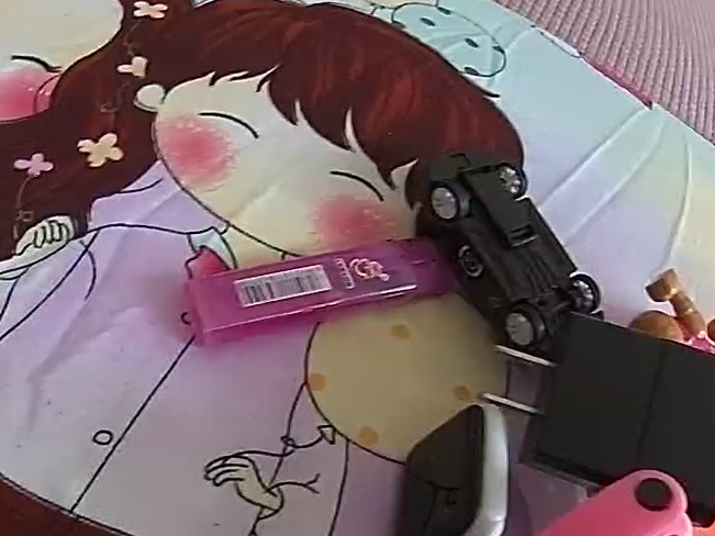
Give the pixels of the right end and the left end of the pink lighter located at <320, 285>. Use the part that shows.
<449, 259> and <191, 315>

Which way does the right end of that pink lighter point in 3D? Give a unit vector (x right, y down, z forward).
(0.86, -0.18, 0.49)

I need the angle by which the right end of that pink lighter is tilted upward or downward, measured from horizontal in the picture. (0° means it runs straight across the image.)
12° up.

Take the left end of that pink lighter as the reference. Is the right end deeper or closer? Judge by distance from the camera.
Deeper.

